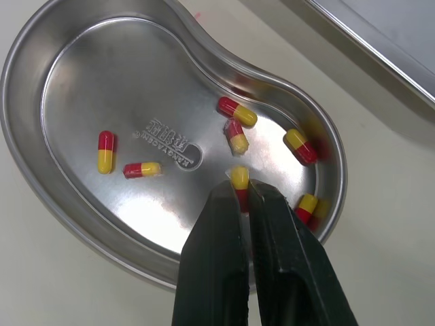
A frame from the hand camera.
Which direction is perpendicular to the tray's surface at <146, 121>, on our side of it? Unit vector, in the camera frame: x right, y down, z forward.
(-0.05, -0.10, -0.99)
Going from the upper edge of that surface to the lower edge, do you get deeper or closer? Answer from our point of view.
Closer
